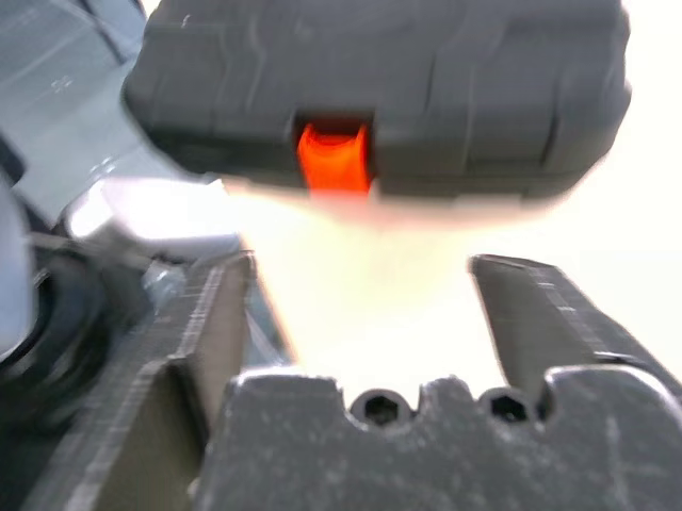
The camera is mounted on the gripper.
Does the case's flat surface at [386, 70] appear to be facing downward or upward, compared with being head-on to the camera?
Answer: upward
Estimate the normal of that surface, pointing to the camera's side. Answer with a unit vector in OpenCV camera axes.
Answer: x=-0.18, y=-0.36, z=-0.92
